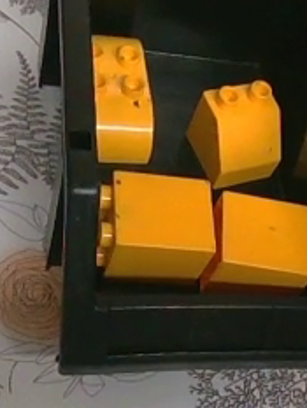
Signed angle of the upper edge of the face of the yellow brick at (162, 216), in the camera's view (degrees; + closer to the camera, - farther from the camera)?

-30

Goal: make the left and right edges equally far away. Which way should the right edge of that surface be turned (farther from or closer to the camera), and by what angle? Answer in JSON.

{"turn": "closer", "degrees": 16}

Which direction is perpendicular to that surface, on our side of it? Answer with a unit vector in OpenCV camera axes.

(0.23, -0.50, -0.83)

